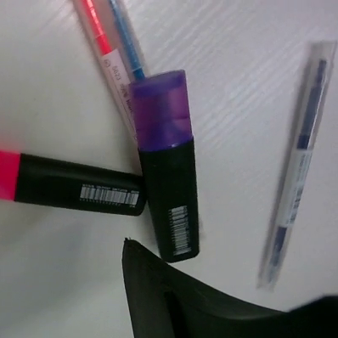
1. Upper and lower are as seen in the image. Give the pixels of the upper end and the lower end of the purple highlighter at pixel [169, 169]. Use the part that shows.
[158, 74] and [179, 261]
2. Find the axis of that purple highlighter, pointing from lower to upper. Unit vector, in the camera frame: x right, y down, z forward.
(-0.11, -0.90, -0.42)
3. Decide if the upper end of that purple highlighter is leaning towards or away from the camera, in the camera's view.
Towards.
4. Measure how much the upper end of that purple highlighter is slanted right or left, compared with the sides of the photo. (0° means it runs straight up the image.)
7° left.
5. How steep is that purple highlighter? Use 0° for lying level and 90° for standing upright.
3°.
